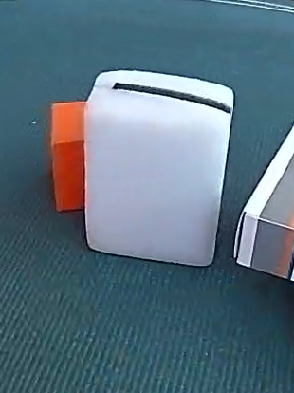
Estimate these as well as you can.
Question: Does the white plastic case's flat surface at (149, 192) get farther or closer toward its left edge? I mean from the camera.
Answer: farther

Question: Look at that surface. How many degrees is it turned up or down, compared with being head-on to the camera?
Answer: 35 degrees down

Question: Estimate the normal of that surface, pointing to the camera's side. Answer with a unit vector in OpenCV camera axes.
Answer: (-0.19, 0.57, -0.80)

